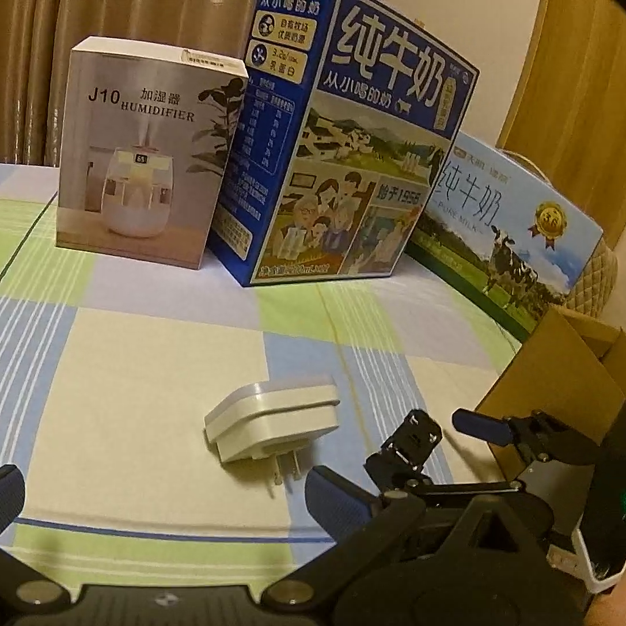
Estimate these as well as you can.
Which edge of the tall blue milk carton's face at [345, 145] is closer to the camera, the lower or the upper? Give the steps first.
Normal (right, down, forward): x=0.57, y=0.63, z=-0.53
Result: Upper
